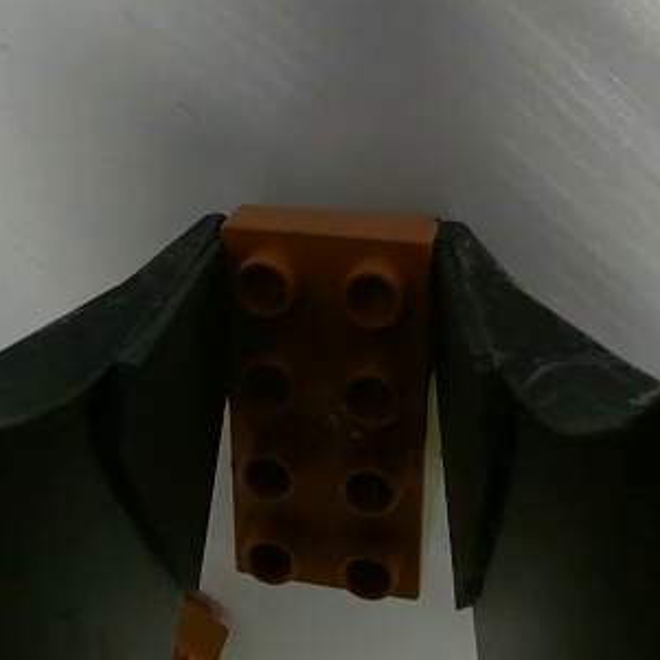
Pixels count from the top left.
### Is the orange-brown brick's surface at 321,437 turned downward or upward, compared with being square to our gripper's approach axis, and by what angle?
up by 35 degrees

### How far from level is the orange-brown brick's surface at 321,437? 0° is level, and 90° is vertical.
3 degrees

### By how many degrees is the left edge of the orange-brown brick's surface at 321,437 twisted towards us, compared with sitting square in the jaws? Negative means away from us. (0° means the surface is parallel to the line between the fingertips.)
-7

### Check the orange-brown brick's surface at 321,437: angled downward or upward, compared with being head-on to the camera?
down

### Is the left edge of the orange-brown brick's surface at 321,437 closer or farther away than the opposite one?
farther away

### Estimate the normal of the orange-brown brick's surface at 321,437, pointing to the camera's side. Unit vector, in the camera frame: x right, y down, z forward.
(-0.17, 0.47, -0.87)

